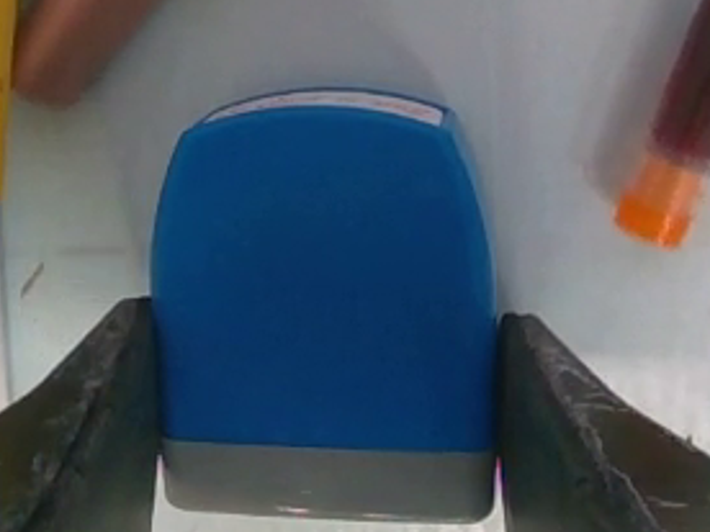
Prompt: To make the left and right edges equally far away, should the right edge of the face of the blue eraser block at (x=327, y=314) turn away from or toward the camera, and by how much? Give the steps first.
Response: Normal (right, down, forward): [-0.01, 0.14, -0.99]
Result: turn it away from the camera by 2°

